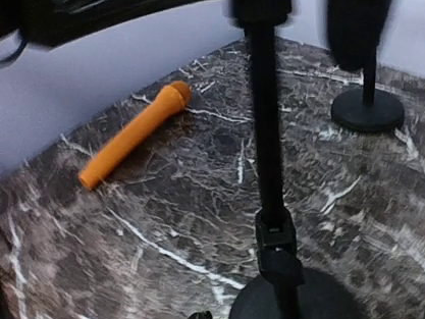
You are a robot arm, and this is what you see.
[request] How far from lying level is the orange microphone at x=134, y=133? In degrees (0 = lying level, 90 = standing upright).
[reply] 4°
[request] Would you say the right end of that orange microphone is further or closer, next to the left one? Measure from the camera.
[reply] further
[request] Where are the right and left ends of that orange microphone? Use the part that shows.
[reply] x=187, y=85 and x=83, y=184
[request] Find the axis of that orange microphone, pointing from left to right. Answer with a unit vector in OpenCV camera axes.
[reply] (0.57, -0.66, 0.49)
